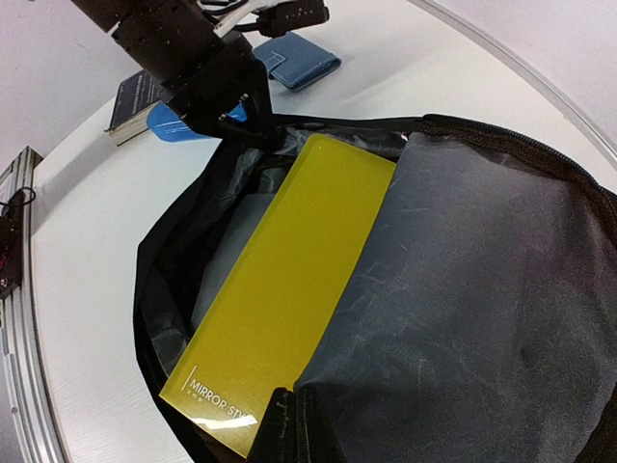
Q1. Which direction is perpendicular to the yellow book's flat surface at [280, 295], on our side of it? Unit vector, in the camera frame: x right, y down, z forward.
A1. x=-0.17, y=-0.35, z=-0.92

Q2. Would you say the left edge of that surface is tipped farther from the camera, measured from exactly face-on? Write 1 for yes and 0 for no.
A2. 1

